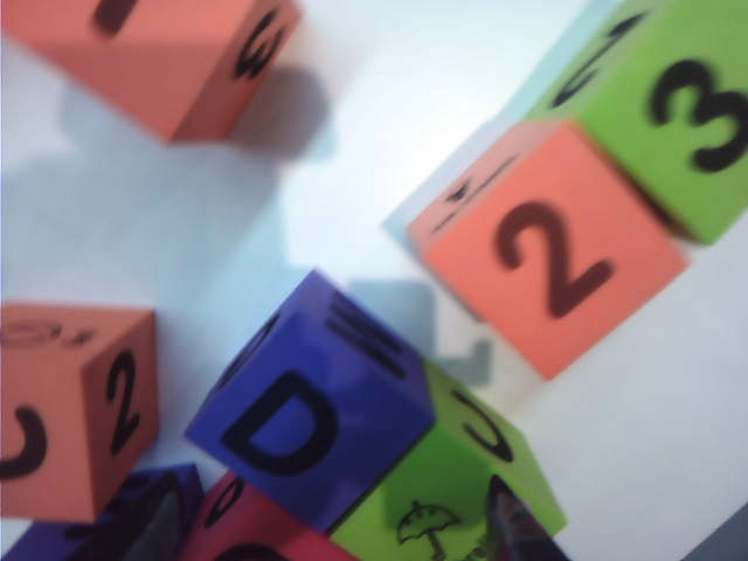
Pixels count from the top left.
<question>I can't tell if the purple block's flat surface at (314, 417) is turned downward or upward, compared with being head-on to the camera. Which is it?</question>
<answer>downward</answer>
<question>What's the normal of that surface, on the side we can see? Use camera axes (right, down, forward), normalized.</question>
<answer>x=0.02, y=0.23, z=-0.97</answer>
